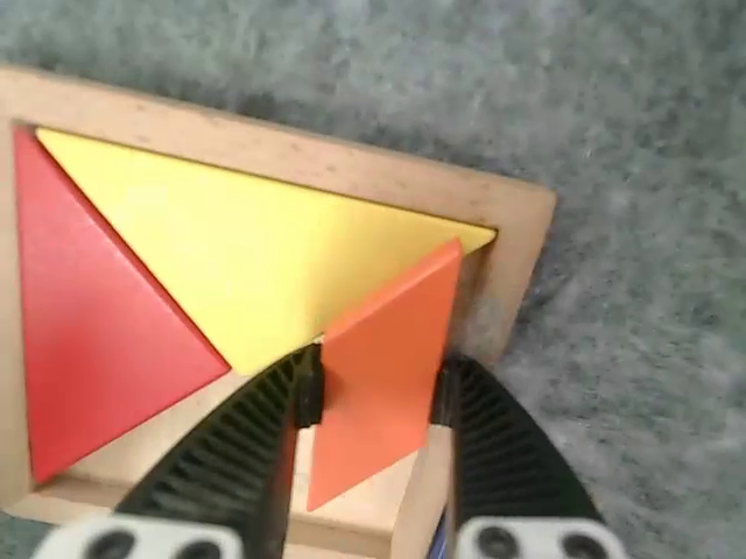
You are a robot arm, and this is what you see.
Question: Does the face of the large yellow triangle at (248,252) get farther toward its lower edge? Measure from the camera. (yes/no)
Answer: yes

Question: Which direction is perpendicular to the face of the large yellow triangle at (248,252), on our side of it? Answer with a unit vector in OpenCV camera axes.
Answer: (-0.05, 0.41, -0.91)

